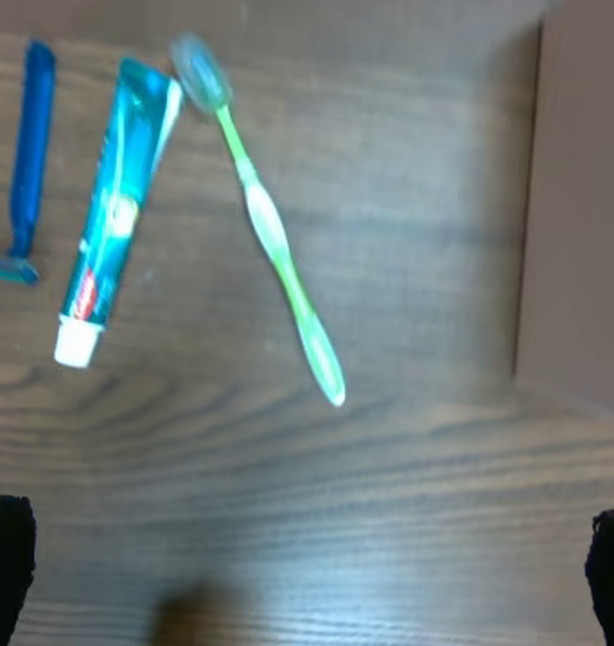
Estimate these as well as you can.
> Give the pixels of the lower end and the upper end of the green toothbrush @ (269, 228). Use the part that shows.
(342, 404) and (188, 32)
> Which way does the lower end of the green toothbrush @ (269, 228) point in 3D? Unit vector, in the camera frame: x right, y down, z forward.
x=0.38, y=0.92, z=0.08
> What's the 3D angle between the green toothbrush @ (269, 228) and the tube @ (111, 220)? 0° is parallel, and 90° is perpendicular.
38 degrees
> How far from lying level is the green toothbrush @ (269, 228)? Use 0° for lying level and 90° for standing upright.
0 degrees
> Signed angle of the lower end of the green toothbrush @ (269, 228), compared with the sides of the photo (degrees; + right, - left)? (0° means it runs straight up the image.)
22
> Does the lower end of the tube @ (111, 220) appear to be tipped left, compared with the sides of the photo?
yes
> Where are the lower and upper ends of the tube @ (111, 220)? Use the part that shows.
(70, 366) and (154, 68)
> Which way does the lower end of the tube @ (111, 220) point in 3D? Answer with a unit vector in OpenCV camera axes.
x=-0.27, y=0.96, z=0.01
